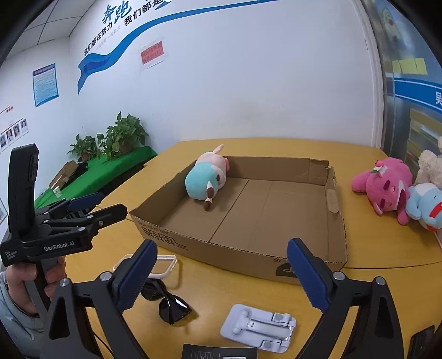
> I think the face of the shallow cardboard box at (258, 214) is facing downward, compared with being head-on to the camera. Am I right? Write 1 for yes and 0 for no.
0
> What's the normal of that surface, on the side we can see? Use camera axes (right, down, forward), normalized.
(-0.17, -0.86, -0.48)
